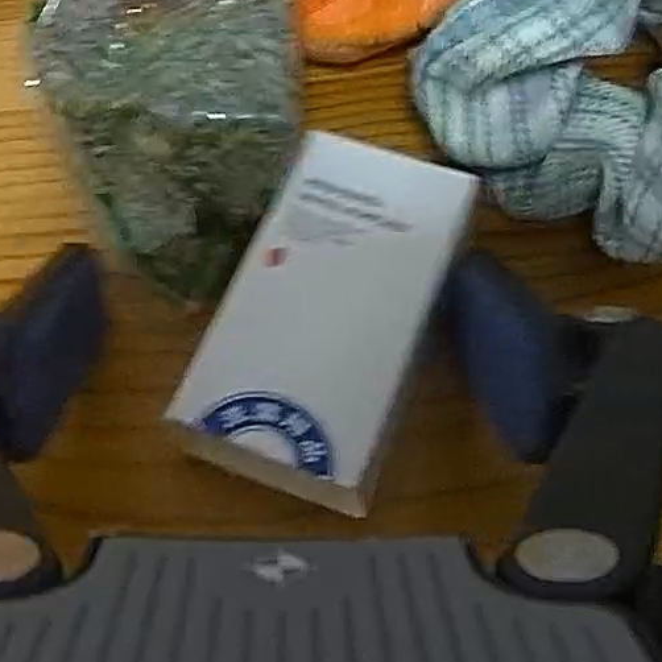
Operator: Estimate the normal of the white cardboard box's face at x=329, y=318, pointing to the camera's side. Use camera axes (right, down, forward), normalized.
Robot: (0.00, -0.36, -0.93)
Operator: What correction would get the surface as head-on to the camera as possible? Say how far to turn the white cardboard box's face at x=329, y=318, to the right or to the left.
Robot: 0 deg.
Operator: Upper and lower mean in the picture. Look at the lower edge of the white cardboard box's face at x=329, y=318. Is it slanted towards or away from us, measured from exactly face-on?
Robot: Towards us.
